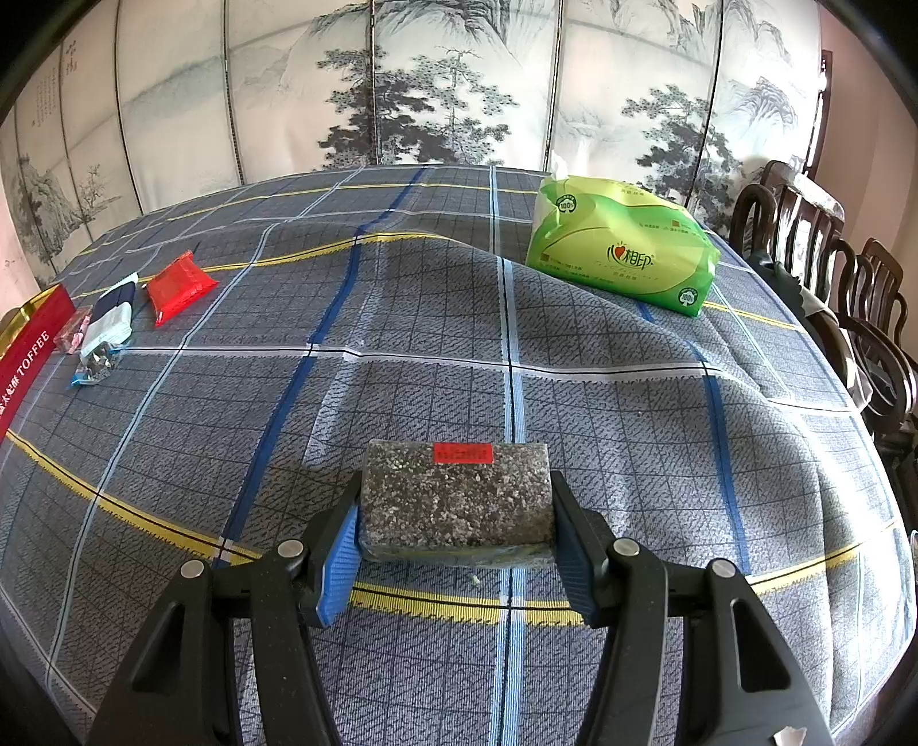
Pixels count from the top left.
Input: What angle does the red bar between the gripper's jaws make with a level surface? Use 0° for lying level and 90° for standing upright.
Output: 2 deg
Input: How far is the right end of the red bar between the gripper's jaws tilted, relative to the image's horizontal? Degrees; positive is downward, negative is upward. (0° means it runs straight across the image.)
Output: 1
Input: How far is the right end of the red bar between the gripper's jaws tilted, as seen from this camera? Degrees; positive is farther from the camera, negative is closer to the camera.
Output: 4
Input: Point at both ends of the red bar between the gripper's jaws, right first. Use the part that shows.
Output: 493,453 and 433,452
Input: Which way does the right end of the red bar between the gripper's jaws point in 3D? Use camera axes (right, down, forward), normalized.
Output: x=1.00, y=0.03, z=0.06
